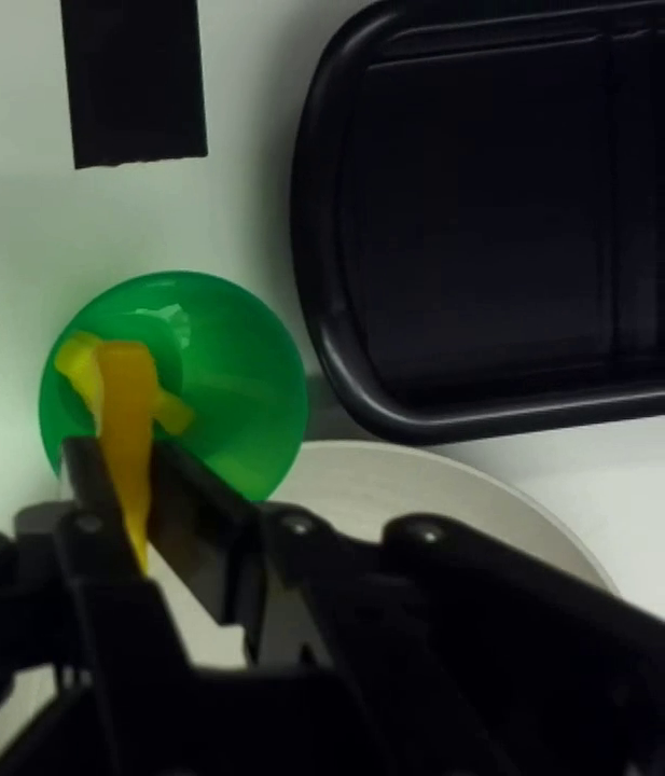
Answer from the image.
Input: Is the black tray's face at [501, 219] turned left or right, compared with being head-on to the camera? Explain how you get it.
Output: Normal (right, down, forward): x=0.40, y=0.11, z=-0.91
Result: right
